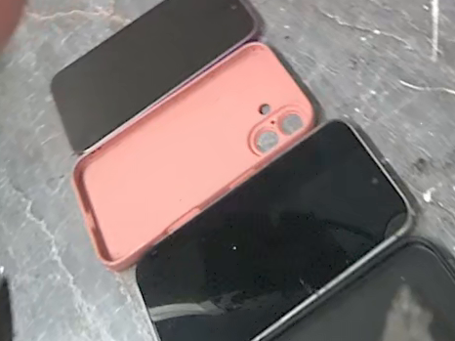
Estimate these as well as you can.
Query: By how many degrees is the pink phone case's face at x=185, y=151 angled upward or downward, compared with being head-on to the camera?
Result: 28 degrees up.
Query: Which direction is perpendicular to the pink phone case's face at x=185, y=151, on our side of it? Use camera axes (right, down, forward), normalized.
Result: [-0.27, -0.41, -0.87]
